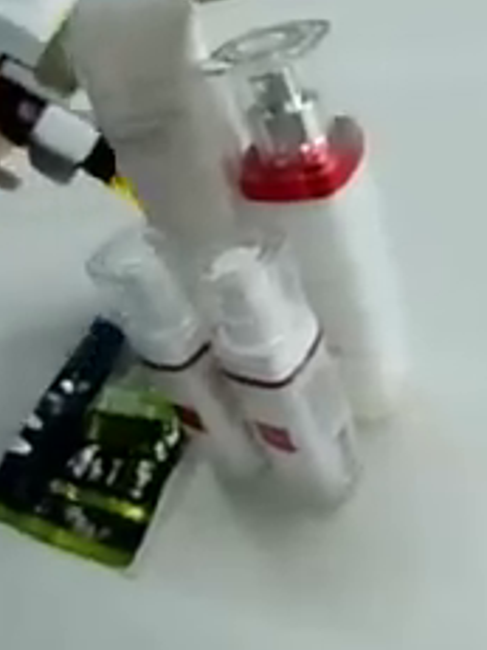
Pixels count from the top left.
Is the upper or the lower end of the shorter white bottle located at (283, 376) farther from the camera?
Lower
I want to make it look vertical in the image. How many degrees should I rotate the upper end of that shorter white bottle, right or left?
Turn it 21 deg right
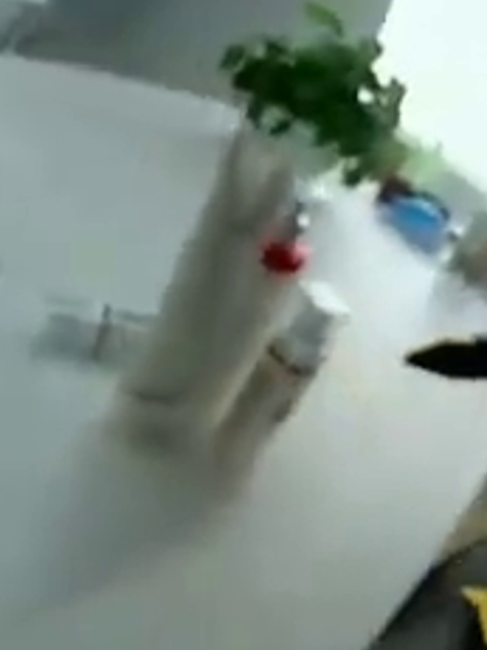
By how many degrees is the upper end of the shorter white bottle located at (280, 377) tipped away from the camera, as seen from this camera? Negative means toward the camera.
-27
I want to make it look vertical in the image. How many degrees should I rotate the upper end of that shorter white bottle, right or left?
Turn it 32 deg left
